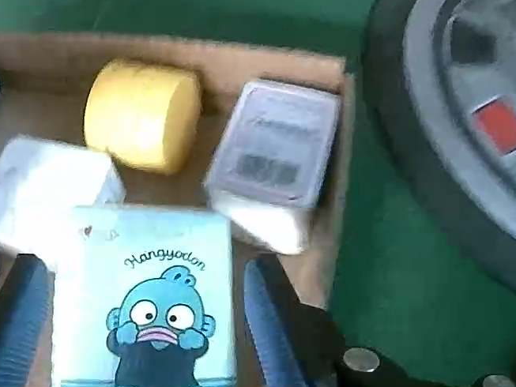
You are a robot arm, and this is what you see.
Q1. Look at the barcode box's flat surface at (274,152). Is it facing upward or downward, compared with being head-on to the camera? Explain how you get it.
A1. Normal (right, down, forward): [-0.14, -0.49, -0.86]
Result: up

